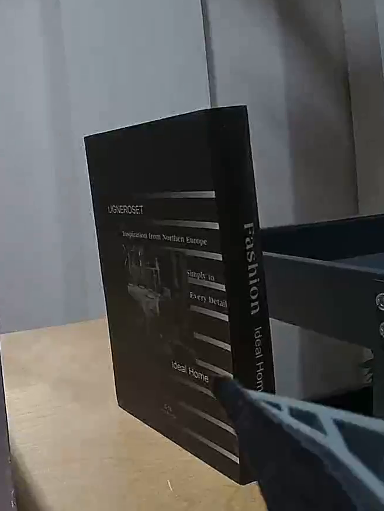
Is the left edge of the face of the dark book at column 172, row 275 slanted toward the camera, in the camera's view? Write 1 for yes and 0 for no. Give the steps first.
Normal (right, down, forward): [-0.80, 0.18, -0.58]
Result: 0
